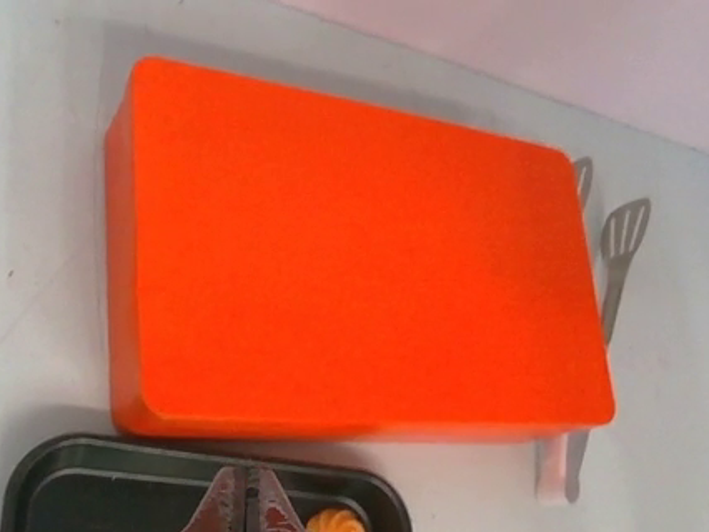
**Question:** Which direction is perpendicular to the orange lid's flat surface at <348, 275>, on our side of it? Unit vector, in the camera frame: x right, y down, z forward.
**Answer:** [0.52, -0.38, -0.76]

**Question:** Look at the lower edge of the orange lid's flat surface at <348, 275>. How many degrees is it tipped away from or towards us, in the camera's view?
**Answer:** 26° towards

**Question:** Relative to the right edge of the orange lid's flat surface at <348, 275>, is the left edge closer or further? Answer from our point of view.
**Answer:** closer

